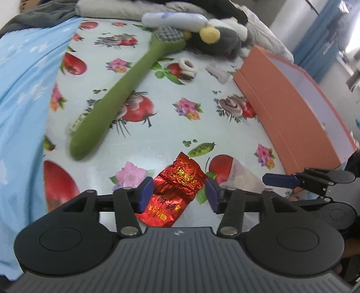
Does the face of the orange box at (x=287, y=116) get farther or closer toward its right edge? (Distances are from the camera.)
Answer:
Closer
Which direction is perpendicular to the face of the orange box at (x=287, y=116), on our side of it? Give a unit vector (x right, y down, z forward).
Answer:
x=-0.92, y=0.05, z=-0.39
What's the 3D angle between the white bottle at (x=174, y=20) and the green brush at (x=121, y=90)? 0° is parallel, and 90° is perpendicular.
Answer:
76°
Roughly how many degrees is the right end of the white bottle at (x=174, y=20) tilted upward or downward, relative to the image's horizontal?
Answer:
Down by 3°
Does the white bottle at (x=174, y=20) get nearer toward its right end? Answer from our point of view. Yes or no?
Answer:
Yes
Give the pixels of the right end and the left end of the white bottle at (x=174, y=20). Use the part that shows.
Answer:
(x=208, y=24) and (x=141, y=20)
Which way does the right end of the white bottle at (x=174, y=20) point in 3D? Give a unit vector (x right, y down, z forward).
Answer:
x=0.89, y=0.36, z=-0.28
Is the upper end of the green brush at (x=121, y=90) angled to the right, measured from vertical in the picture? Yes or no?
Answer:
Yes
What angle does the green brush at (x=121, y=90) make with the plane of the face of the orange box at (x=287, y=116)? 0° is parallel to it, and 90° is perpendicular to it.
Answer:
28°
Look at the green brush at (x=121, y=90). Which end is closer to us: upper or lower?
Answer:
Lower
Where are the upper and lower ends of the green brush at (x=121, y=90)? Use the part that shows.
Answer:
(x=177, y=28) and (x=76, y=160)
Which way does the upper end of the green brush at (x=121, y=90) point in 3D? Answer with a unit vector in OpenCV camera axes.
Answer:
x=0.22, y=-0.79, z=0.57
